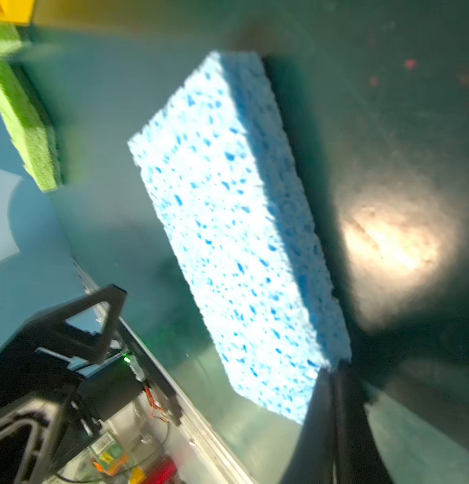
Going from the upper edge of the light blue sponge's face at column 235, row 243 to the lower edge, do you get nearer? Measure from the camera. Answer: no
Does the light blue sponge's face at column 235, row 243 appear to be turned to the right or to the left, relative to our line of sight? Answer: left
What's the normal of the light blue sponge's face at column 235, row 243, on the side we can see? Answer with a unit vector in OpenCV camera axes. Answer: x=-0.77, y=0.38, z=-0.52
